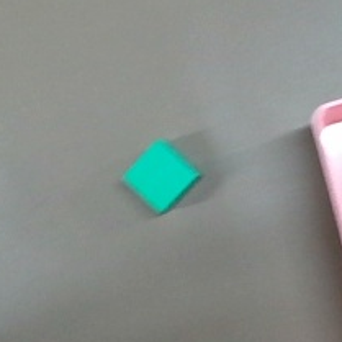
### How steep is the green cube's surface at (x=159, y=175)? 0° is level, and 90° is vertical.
1°

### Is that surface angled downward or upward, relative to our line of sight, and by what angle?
0°

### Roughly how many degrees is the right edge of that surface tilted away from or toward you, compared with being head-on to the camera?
11° toward me

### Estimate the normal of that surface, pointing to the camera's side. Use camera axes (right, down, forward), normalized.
[-0.18, -0.01, -0.98]

